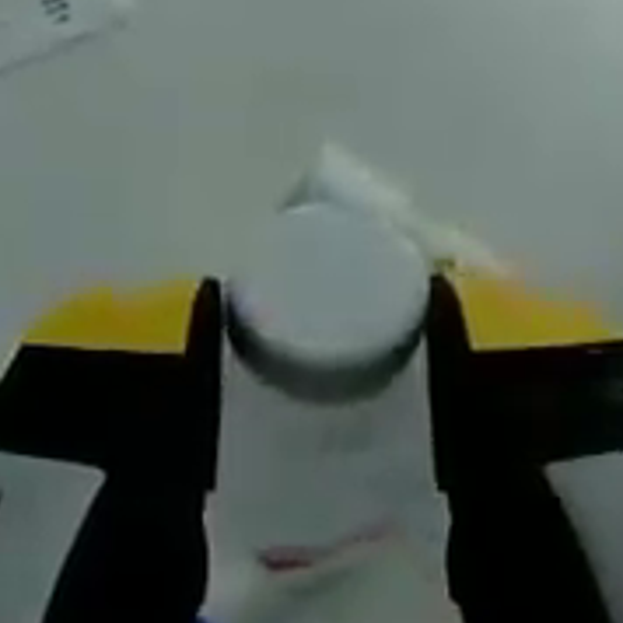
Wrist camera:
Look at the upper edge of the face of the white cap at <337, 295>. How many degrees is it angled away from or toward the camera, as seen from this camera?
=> 36 deg away
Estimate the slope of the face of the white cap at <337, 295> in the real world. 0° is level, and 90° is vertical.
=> 9 deg
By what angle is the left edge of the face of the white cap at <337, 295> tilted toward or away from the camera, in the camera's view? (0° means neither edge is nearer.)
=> 2 deg toward
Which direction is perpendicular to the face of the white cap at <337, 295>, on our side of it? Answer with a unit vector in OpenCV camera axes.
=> (0.00, -0.58, -0.82)
